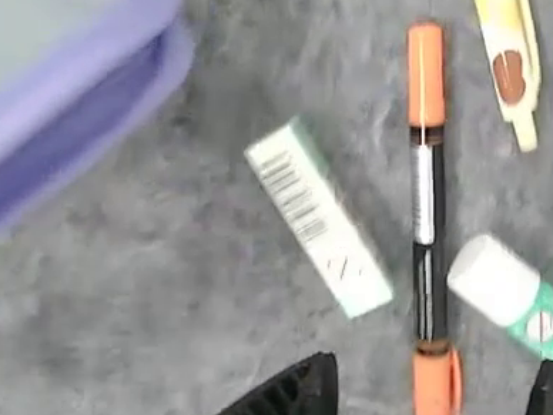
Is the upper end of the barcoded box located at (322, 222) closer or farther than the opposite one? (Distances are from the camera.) closer
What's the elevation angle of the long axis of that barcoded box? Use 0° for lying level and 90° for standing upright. 1°
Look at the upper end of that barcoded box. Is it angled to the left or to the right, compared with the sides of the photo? left
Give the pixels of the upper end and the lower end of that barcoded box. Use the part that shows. (268, 131) and (373, 310)
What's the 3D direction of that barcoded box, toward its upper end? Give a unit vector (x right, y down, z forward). [-0.50, -0.85, -0.14]
